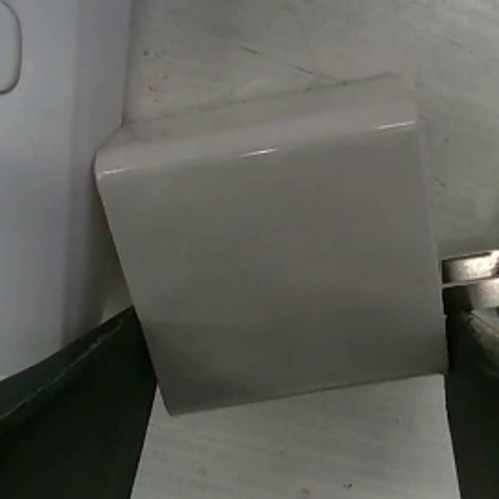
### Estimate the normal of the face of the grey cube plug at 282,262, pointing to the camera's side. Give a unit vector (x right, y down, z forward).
x=-0.06, y=0.36, z=-0.93

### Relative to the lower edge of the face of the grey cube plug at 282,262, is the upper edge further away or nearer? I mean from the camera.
Nearer

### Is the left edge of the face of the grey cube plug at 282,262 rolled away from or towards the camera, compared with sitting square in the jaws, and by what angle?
Towards by 3°

